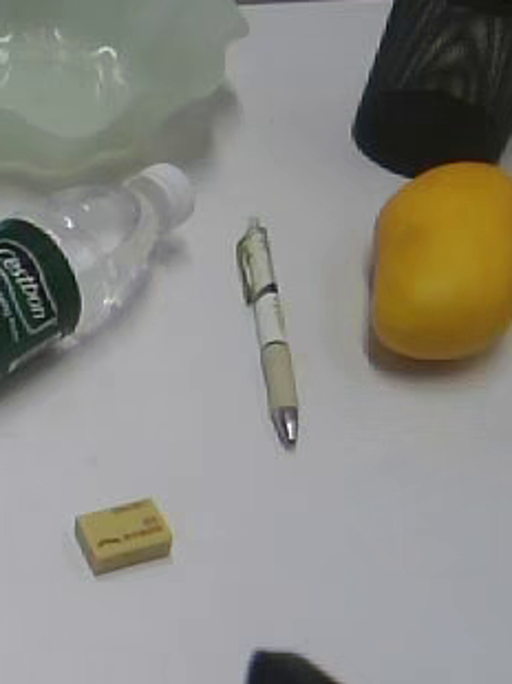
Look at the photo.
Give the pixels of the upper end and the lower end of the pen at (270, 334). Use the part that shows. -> (248, 220) and (292, 446)
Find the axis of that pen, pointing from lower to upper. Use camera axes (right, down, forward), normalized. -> (-0.13, -0.69, 0.71)
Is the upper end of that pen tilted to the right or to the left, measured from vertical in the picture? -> to the left
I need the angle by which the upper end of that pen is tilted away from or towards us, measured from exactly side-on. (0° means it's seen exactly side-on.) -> away from us by 46°
